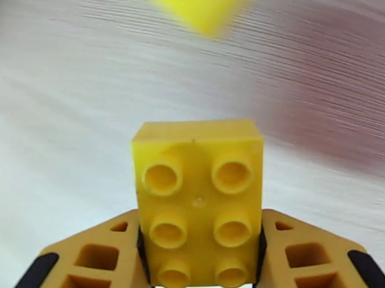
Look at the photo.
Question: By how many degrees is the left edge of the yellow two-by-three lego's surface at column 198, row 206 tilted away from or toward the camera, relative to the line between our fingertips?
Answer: 0 deg

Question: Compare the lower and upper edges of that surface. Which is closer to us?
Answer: upper

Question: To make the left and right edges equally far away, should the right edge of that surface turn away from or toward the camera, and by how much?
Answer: 0 deg

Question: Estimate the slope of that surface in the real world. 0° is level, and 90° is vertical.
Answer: 20 deg

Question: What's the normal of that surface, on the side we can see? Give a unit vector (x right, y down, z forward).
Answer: (-0.02, 0.24, -0.97)

